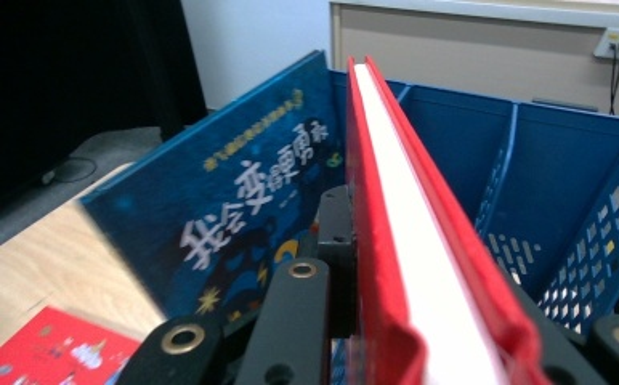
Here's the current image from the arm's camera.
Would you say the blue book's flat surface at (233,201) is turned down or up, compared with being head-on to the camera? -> Down
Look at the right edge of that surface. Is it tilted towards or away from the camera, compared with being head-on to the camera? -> Away from the camera
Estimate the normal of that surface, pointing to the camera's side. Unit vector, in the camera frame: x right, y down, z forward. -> [0.84, 0.18, -0.52]
